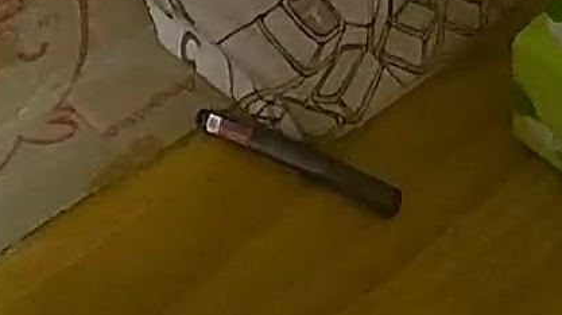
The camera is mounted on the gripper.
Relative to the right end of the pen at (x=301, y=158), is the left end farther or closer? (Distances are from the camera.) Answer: Farther.
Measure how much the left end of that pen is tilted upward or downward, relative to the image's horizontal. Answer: Upward by 25 degrees.
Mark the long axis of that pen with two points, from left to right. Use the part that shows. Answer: (x=199, y=113) and (x=399, y=207)
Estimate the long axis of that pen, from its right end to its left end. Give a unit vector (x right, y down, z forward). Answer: [-0.81, -0.35, 0.47]
